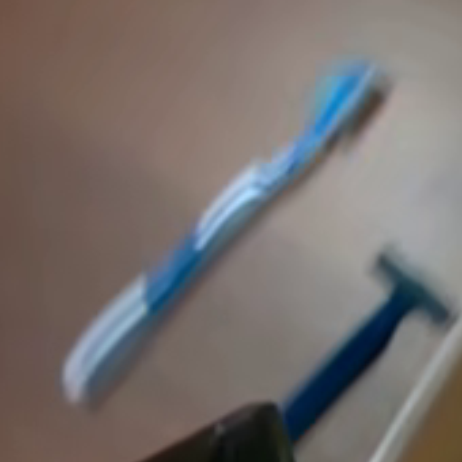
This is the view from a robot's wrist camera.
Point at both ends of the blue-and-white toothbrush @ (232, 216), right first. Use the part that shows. (381, 72) and (53, 389)
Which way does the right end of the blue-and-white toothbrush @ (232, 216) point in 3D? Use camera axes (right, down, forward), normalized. [0.66, -0.74, -0.13]
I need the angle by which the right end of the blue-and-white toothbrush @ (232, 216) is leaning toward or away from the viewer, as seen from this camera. 7 deg toward the viewer.
